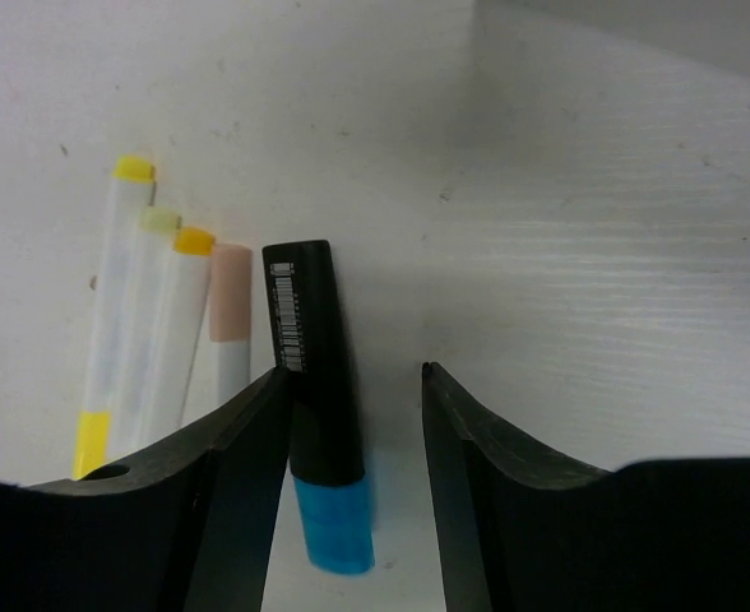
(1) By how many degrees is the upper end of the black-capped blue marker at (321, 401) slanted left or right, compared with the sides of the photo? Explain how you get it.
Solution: Ends: upper (299, 241); lower (347, 576)
Result: 8 deg left
